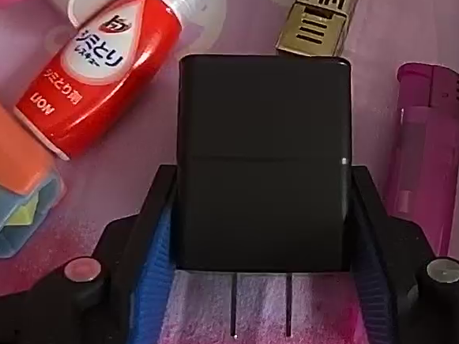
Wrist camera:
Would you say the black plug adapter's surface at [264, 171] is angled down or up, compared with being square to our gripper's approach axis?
up

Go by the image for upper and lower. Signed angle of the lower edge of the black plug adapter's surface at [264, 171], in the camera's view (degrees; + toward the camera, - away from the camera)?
5

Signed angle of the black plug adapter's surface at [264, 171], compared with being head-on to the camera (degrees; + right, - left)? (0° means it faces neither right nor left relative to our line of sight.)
-2

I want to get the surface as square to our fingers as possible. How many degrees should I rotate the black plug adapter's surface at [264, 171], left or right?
turn it right by 4°

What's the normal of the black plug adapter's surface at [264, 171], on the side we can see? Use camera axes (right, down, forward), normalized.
(-0.10, -0.08, -0.99)

